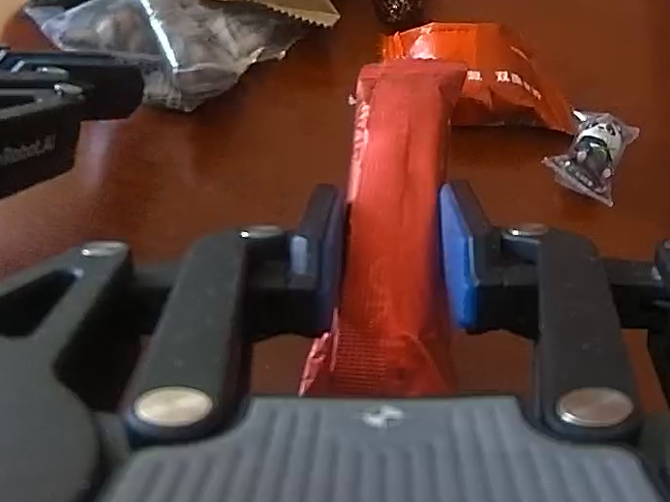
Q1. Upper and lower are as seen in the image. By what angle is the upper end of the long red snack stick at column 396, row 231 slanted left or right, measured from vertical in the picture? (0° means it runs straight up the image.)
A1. Right by 6 degrees.

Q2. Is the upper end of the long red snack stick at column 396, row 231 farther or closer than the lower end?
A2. Farther.

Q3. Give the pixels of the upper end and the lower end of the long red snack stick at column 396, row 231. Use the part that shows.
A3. column 413, row 57 and column 379, row 403

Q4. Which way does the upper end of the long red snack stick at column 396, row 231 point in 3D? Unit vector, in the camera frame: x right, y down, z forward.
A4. x=0.14, y=-0.81, z=0.57

